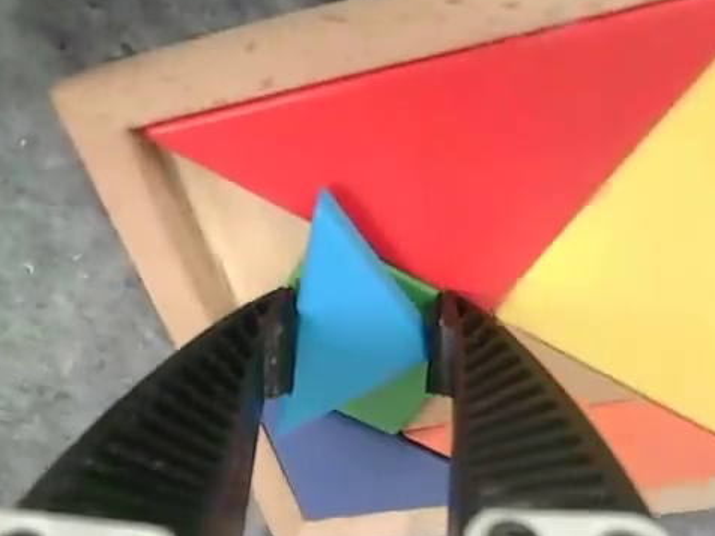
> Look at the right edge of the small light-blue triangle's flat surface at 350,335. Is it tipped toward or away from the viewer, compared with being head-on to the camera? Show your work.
Normal (right, down, forward): x=-0.17, y=0.44, z=-0.88
Result: toward the viewer
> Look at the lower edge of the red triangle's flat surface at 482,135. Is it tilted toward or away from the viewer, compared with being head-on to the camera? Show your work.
Normal (right, down, forward): x=-0.06, y=0.56, z=-0.83
Result: away from the viewer
